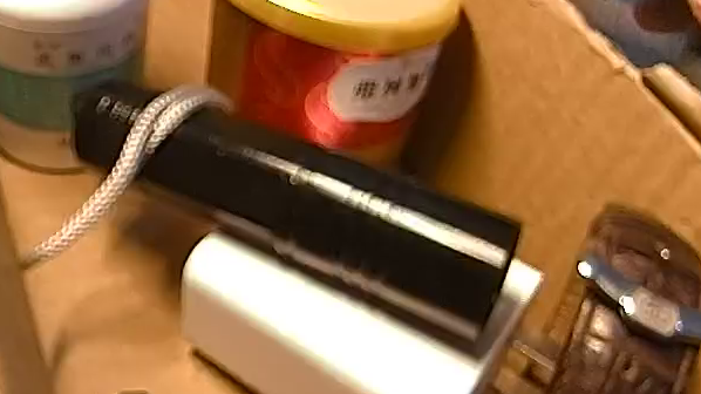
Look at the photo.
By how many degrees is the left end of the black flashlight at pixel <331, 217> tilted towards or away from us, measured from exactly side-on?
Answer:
away by 15°
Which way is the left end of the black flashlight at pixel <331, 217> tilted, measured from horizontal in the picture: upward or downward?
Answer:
up
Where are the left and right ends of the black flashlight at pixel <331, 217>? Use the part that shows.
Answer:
<150, 134> and <507, 306>
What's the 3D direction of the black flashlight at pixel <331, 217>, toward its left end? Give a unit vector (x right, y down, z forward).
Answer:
[-0.89, -0.40, 0.23]
